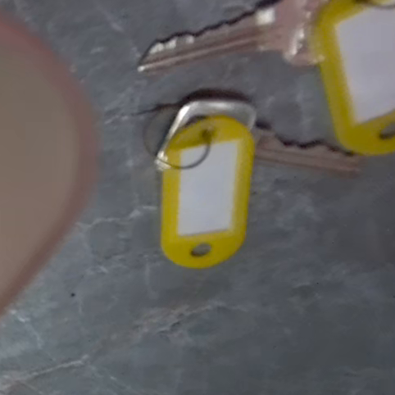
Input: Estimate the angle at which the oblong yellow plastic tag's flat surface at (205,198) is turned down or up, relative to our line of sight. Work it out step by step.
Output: Normal (right, down, forward): x=0.32, y=0.49, z=-0.81
Result: 31 degrees down
